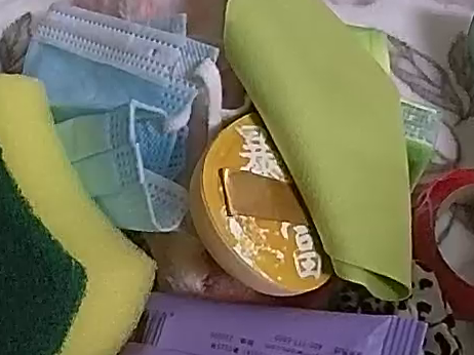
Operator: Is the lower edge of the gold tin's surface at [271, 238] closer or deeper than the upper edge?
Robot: Closer
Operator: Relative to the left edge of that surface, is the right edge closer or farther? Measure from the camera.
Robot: Farther
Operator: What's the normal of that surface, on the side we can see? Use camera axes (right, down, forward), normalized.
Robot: (0.60, -0.34, -0.72)
